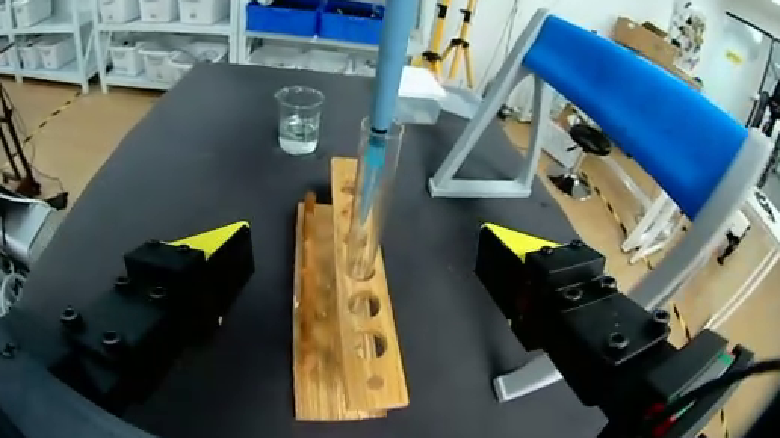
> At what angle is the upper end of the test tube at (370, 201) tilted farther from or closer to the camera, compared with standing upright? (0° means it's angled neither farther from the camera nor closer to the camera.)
Closer by 1 deg
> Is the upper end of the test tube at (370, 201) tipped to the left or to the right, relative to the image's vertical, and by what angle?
Right by 9 deg
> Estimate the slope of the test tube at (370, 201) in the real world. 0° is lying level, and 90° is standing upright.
87 deg
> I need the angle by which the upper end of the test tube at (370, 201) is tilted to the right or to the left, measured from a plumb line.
Left by 2 deg
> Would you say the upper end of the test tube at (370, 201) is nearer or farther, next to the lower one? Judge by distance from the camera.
Nearer
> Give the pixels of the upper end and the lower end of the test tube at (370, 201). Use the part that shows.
(383, 121) and (357, 280)
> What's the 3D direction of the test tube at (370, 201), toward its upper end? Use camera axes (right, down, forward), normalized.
x=0.15, y=-0.66, z=-0.73
